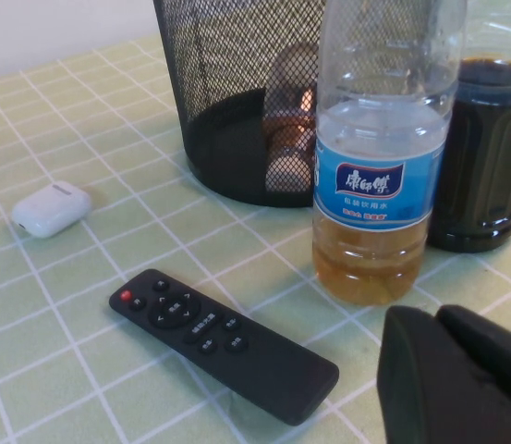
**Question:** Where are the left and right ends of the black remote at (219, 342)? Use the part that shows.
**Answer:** (120, 281) and (324, 406)

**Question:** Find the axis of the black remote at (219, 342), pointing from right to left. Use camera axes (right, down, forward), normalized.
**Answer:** (-0.76, -0.31, 0.57)

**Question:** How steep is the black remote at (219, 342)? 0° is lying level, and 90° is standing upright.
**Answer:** 3°

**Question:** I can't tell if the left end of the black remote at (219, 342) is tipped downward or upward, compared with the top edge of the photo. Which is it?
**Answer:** Upward

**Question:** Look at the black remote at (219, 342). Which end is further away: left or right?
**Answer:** The left end

